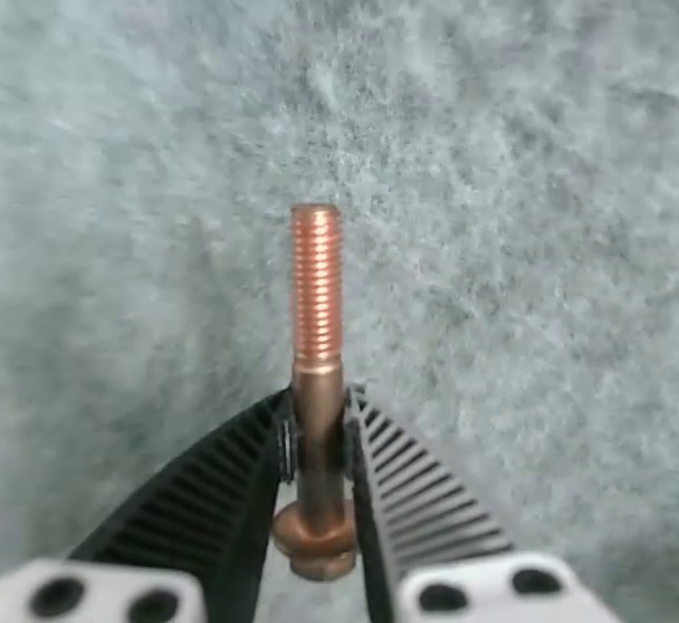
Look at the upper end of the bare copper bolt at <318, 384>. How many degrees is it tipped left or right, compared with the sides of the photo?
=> 0°
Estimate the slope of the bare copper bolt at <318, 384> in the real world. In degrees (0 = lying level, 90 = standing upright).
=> 4°
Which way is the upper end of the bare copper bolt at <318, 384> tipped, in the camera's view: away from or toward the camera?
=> toward
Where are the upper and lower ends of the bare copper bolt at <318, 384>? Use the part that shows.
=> <318, 204> and <319, 580>
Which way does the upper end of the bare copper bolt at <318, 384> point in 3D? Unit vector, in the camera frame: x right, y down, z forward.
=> (0.01, -0.97, -0.24)
